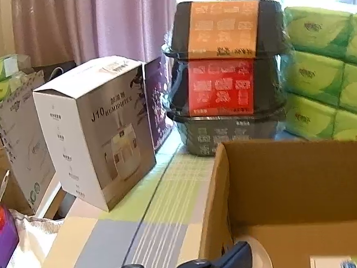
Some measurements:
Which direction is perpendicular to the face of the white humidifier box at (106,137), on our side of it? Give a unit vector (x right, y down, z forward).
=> x=0.82, y=0.18, z=-0.55
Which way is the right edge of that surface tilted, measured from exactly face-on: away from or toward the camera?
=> Away.
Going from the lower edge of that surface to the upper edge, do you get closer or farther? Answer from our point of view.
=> Closer.
